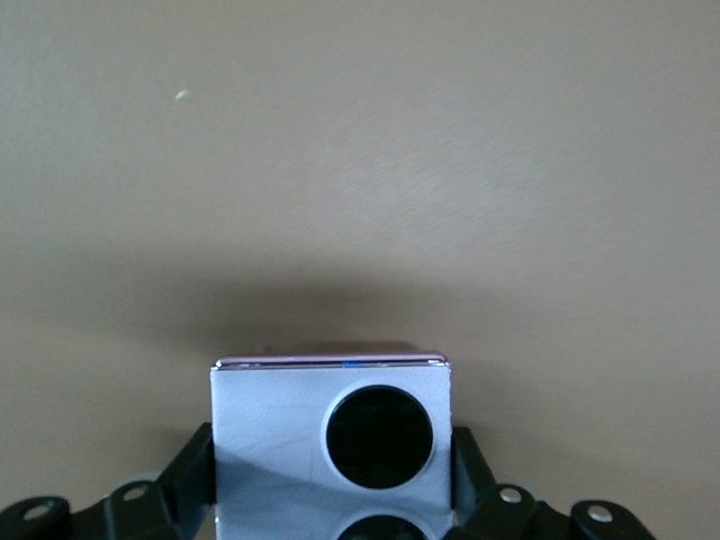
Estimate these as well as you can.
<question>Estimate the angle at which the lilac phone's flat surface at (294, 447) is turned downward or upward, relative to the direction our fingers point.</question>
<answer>Up by 5°.</answer>
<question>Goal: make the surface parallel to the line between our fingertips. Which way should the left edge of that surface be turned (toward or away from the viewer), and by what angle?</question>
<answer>Turn it toward the viewer by 3°.</answer>
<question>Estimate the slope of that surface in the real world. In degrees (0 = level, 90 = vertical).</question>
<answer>6°.</answer>
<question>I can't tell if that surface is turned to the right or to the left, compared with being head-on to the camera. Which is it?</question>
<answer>Left.</answer>
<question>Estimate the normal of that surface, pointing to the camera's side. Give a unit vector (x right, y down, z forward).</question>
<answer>[-0.07, -0.01, -1.00]</answer>
